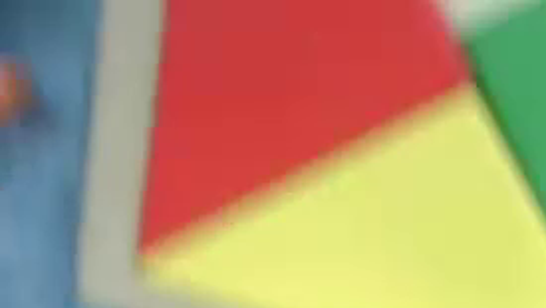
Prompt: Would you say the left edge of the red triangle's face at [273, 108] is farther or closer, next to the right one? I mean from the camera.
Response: farther

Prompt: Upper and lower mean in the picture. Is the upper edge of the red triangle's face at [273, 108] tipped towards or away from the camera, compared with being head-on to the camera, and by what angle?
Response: 3 degrees towards the camera

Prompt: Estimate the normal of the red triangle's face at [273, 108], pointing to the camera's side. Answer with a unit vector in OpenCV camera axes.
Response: (-0.39, 0.09, -0.91)

